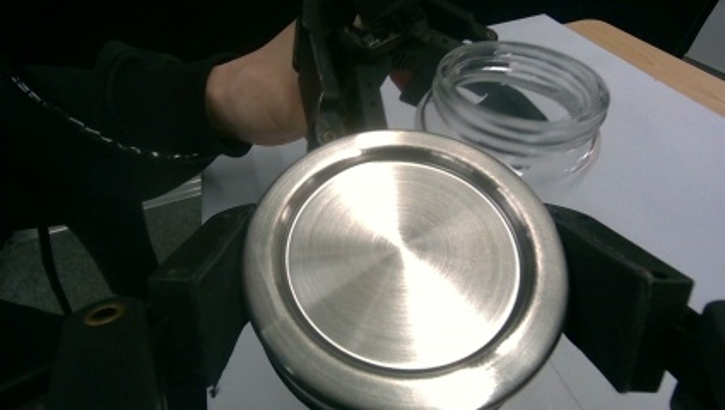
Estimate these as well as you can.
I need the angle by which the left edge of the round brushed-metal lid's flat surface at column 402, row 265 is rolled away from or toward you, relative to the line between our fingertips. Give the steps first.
Normal (right, down, forward): x=0.00, y=-0.48, z=-0.88
Line between the fingertips: x=1.00, y=0.01, z=0.01
Result: Away from me by 1 degree
